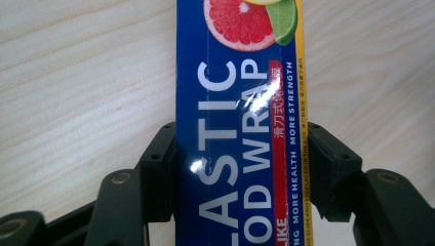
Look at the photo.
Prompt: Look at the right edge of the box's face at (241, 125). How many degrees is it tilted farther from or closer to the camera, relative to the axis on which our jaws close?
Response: Farther by 1 degree

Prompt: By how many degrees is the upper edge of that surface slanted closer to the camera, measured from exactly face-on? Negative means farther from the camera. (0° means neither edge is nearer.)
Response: -7

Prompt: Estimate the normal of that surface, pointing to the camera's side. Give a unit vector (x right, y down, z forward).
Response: x=0.02, y=-0.13, z=-0.99

